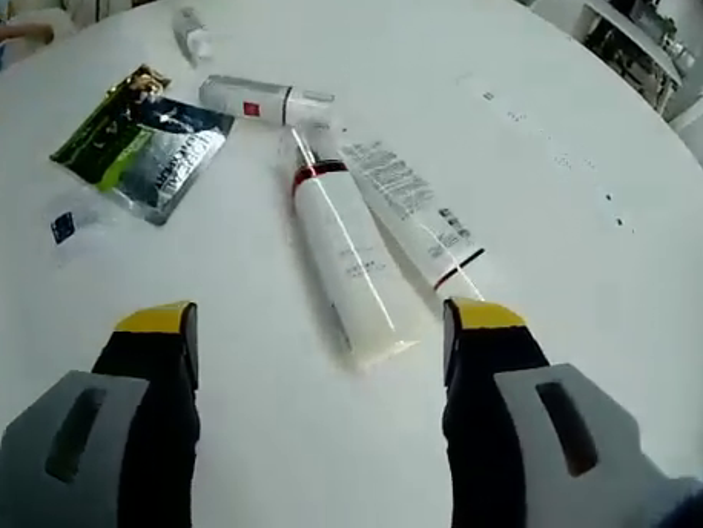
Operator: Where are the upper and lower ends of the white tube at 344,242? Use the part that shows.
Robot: 297,127 and 390,356
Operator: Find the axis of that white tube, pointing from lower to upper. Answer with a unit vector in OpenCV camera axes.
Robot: [-0.36, -0.88, 0.31]
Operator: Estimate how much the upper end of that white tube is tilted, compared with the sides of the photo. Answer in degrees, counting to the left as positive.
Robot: 22
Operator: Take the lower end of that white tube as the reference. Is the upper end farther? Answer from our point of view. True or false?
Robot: true
